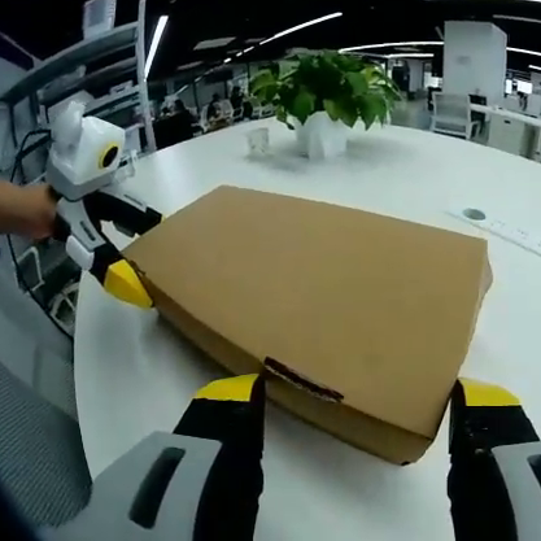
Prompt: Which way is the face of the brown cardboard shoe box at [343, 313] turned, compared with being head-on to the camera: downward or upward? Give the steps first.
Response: Normal (right, down, forward): x=-0.22, y=-0.77, z=-0.60
Result: upward

